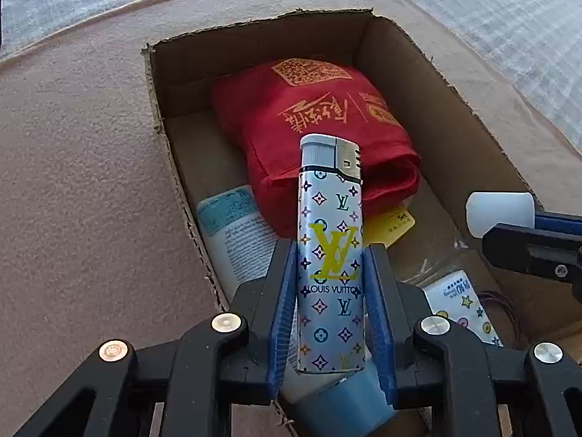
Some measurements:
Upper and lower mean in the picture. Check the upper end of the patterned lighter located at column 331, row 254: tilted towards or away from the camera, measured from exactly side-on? away
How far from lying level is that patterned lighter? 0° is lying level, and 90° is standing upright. 9°
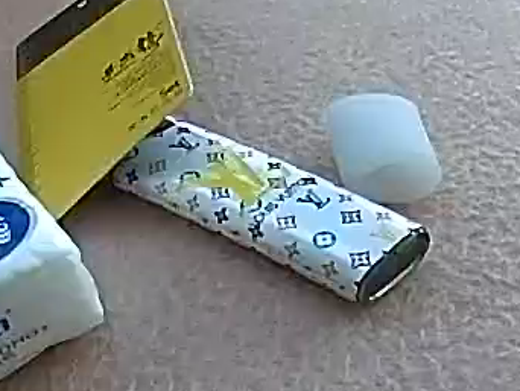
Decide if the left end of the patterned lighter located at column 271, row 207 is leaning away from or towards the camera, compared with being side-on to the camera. away
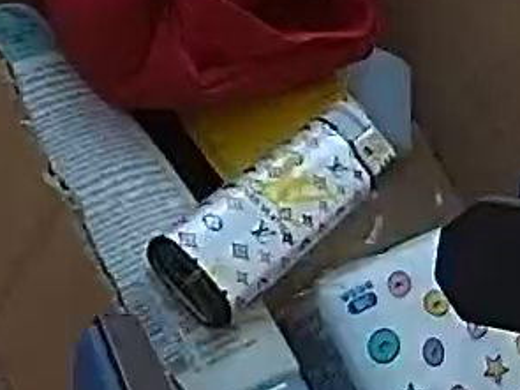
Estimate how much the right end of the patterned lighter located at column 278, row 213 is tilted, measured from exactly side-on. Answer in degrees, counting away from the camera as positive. 52
